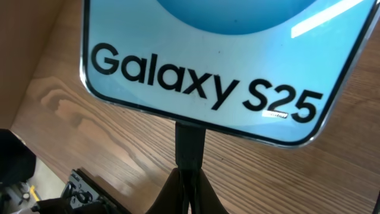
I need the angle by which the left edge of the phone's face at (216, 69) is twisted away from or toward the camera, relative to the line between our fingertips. 10° away from the camera
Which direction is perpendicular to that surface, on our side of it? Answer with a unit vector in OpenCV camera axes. (-0.16, 0.22, -0.96)
